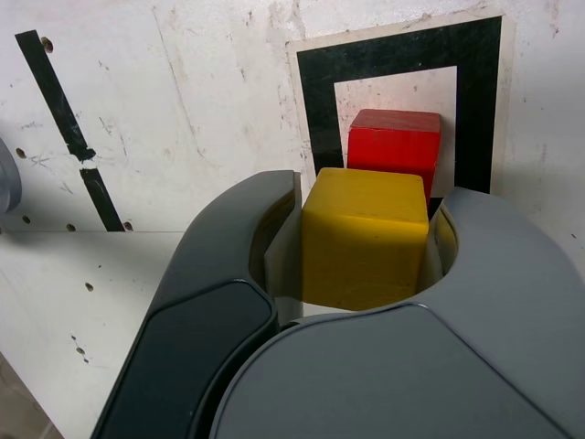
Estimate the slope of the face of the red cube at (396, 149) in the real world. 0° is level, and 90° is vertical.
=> 18°
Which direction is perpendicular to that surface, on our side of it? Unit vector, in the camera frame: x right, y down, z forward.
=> [-0.35, 0.17, -0.92]
